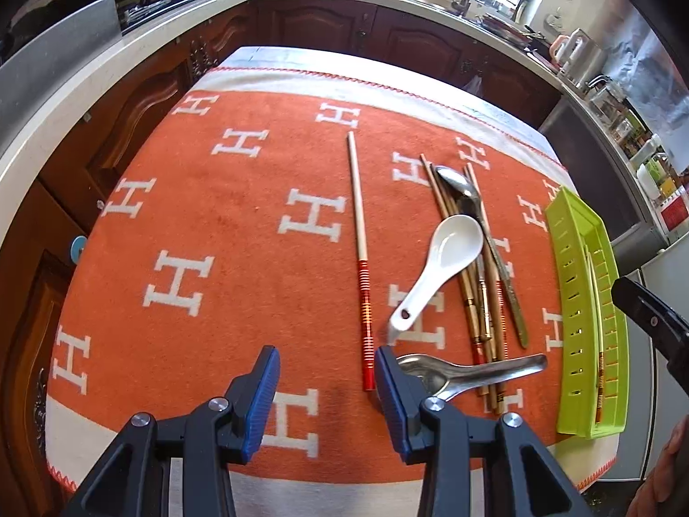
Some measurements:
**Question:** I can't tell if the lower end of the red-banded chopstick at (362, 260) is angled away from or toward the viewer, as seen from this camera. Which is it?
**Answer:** toward the viewer

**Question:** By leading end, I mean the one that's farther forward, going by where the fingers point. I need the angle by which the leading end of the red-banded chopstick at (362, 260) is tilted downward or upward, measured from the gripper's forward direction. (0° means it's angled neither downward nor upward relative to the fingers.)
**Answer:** upward by 52 deg

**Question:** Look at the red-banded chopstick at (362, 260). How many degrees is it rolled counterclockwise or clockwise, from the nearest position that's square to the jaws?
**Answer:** counterclockwise by 1 deg

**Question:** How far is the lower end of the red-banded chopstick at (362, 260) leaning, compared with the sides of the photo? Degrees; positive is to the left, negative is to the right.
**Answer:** -4

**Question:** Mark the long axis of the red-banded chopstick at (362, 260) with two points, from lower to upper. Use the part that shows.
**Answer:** (369, 391) and (350, 131)

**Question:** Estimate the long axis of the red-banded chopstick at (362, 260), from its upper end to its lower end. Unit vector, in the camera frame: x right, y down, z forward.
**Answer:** x=0.04, y=0.89, z=-0.45

